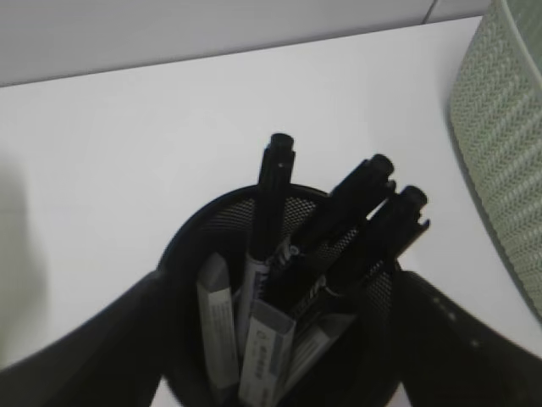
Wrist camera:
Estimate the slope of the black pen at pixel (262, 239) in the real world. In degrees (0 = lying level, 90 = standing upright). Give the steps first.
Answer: Ends: upper (287, 135); lower (234, 353)
Axis, lower to upper (right, down, forward): x=0.21, y=-0.86, z=-0.47
Up: x=0.08, y=-0.36, z=-0.93
Result: 50°.
